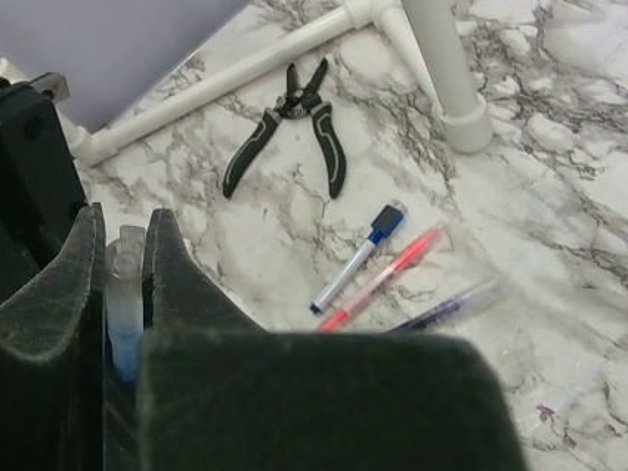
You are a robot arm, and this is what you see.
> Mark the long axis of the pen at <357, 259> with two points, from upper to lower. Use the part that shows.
<401, 204> and <314, 312>
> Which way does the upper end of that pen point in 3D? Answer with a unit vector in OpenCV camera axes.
(0.62, -0.78, 0.10)
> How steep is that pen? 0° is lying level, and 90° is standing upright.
3°.
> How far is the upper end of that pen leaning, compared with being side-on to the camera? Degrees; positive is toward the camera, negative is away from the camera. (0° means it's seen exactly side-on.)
-7
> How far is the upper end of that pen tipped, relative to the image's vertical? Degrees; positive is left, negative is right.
-39
